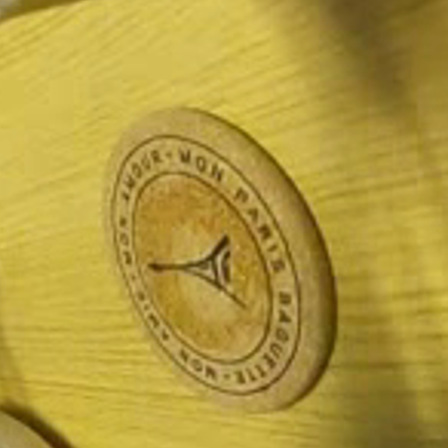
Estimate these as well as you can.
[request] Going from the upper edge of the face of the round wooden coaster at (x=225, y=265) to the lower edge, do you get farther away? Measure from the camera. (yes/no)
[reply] Yes
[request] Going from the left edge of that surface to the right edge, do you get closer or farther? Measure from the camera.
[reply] Closer
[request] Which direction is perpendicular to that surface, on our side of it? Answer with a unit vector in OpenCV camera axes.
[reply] x=-0.75, y=0.29, z=-0.60
